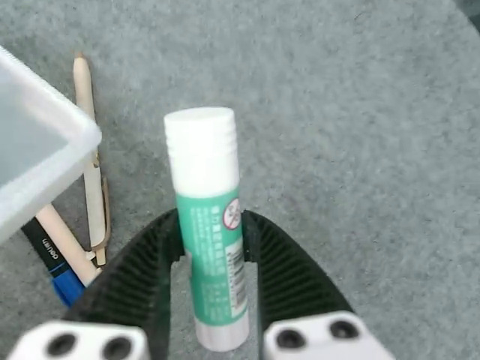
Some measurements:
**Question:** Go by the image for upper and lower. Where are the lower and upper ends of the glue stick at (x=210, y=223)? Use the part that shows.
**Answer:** (x=226, y=351) and (x=194, y=108)

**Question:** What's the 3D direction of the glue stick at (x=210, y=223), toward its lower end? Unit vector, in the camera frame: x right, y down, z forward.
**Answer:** [0.10, 0.95, 0.28]

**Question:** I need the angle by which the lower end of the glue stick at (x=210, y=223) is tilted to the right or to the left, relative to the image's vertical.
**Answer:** Right by 8 degrees.

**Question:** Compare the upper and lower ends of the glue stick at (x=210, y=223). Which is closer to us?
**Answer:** Upper.

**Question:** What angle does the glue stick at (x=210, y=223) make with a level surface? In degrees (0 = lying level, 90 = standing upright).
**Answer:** 15 degrees.

